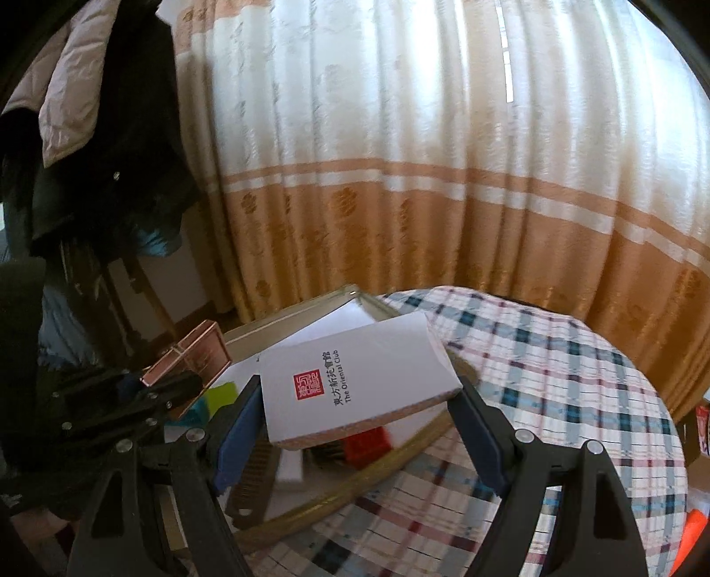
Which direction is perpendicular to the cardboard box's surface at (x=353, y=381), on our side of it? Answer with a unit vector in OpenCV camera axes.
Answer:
x=-0.11, y=-0.66, z=-0.75
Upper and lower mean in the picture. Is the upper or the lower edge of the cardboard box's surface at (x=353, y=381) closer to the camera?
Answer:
lower
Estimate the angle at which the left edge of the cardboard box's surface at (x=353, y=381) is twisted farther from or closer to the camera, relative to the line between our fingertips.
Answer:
farther by 6°
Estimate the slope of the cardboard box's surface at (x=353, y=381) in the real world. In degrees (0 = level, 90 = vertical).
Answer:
17°
